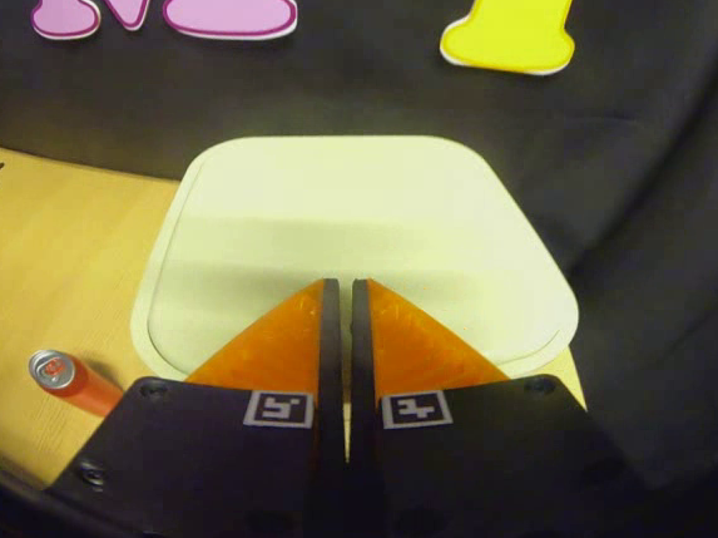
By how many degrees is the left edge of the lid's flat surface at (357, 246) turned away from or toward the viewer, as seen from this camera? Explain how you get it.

Normal (right, down, forward): [0.05, -0.62, -0.78]
Result: Toward by 3°.

